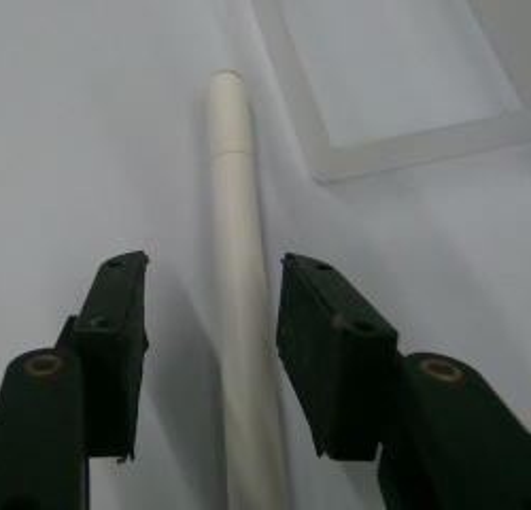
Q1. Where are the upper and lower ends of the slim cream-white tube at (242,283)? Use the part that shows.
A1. (228,70) and (256,509)

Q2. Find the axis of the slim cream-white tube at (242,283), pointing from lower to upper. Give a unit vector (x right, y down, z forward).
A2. [-0.08, -0.95, 0.30]

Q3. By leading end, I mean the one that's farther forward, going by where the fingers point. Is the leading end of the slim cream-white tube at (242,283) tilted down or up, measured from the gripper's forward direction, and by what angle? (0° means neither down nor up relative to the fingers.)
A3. 54 deg up

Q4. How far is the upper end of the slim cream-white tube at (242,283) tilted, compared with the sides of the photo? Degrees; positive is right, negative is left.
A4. -4

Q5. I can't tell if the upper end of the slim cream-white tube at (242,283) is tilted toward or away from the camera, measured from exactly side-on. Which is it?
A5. away

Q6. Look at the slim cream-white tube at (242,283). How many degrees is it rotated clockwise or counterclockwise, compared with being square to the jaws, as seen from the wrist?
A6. 1 deg counterclockwise

